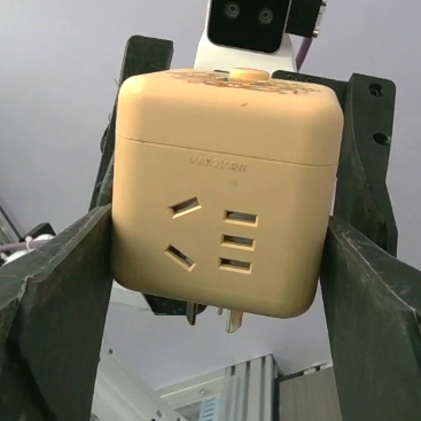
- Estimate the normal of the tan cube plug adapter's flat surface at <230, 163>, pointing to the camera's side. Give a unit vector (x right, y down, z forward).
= [-0.21, 0.30, -0.93]
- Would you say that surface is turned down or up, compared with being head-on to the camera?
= down
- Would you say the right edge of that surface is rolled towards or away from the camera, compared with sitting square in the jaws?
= towards
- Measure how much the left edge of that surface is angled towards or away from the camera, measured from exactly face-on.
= 10 deg away
